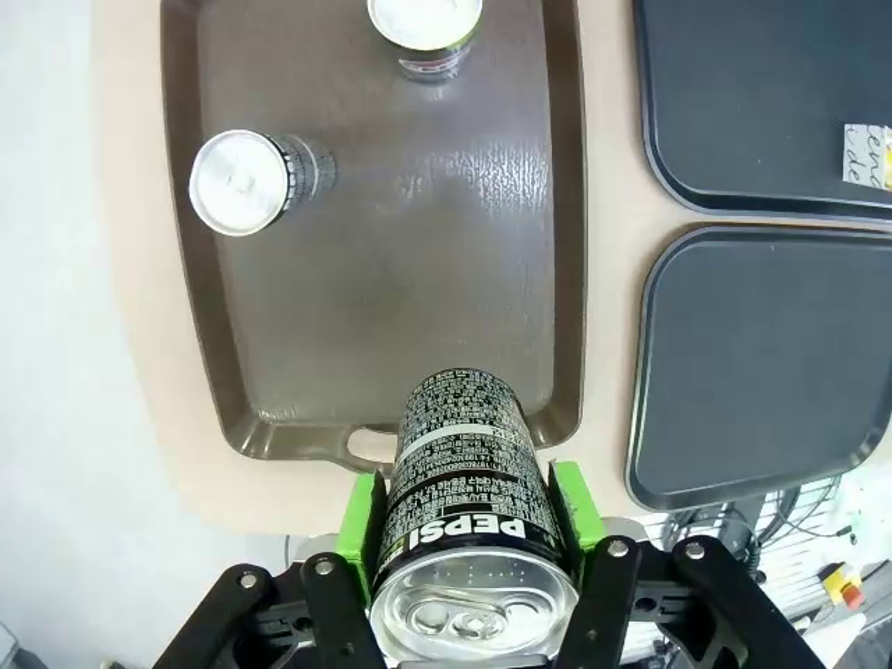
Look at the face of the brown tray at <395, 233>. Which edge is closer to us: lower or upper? The upper edge.
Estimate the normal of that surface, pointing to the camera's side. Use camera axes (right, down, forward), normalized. x=0.00, y=0.35, z=-0.94
